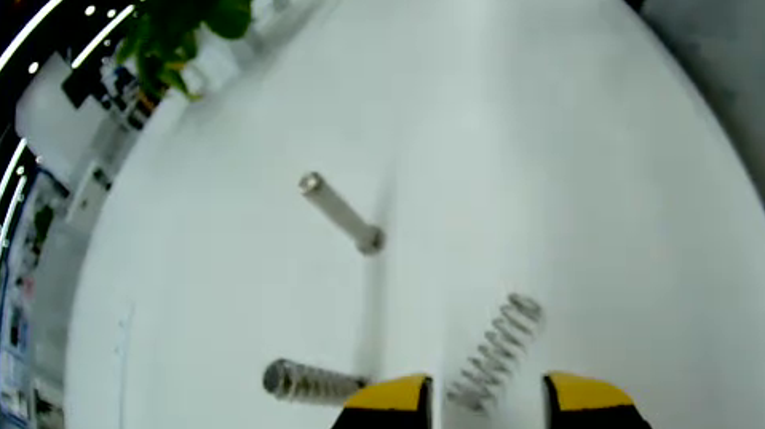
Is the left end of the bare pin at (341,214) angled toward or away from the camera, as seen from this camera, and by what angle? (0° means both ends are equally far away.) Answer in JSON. {"direction": "toward", "degrees": 43}
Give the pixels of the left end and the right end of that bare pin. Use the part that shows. (303,177) and (381,249)
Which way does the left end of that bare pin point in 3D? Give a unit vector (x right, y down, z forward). (-0.47, -0.49, -0.73)
